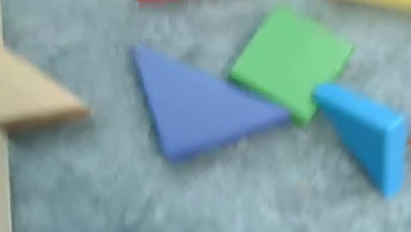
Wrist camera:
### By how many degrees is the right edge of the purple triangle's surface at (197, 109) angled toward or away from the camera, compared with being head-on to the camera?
Toward by 5 degrees

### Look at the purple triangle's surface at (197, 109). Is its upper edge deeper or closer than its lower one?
Deeper

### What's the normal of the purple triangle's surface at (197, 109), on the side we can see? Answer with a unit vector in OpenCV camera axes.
(-0.06, -0.37, -0.93)

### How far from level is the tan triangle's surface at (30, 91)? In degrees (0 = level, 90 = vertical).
2 degrees

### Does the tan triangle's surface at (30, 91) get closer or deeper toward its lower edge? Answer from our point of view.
Closer

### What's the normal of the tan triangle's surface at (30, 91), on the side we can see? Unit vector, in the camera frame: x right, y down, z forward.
(-0.05, -0.40, -0.91)

